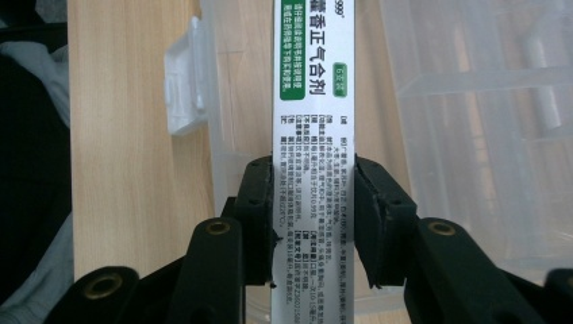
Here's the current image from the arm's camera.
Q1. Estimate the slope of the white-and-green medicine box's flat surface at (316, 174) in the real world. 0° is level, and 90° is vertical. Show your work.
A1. Normal (right, down, forward): x=0.02, y=-0.03, z=-1.00
Up: x=0.09, y=-0.14, z=-0.99
Result: 7°

